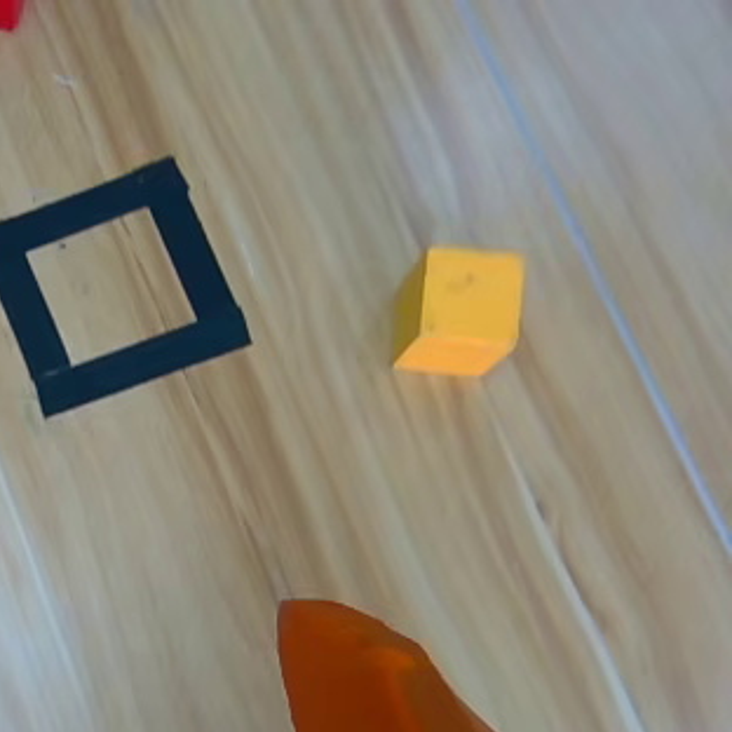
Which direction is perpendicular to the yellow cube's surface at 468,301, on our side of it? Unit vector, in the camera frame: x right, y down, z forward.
x=0.28, y=-0.34, z=-0.90
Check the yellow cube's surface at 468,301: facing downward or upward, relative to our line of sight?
Upward
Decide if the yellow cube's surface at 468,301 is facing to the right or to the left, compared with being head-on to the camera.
To the right
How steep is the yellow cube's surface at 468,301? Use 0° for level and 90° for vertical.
0 deg
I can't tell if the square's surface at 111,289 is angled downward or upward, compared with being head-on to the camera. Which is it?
Upward
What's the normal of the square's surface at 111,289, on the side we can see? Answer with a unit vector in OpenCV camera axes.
x=0.27, y=-0.33, z=-0.90
